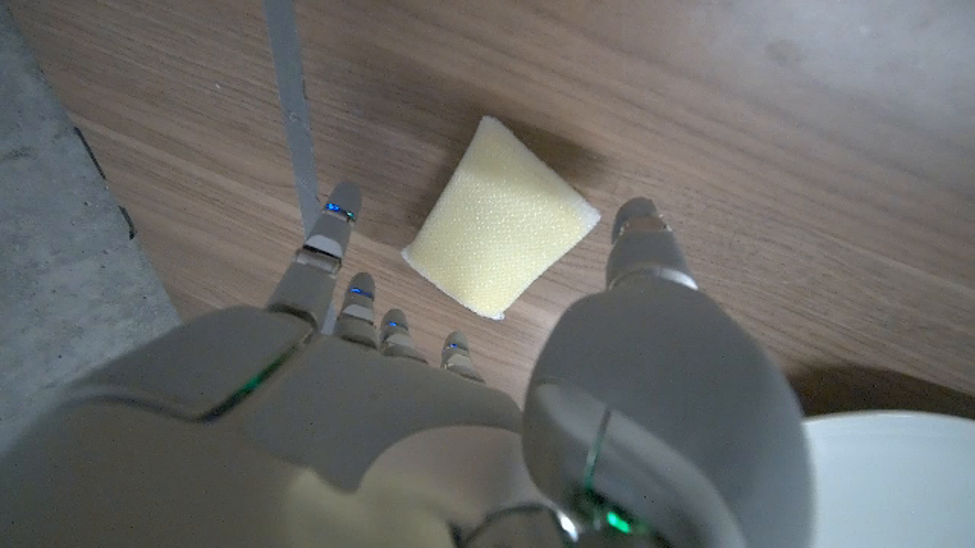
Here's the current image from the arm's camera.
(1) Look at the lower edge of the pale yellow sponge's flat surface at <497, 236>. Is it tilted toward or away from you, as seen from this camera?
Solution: away
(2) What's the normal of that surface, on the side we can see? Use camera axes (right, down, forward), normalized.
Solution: x=-0.30, y=0.55, z=-0.78
